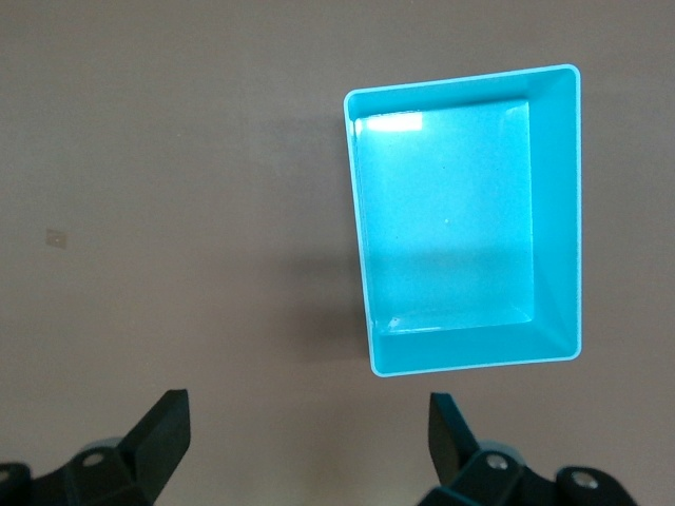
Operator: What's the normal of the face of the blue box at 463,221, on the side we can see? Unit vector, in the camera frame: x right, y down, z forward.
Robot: (-0.04, 0.16, -0.99)
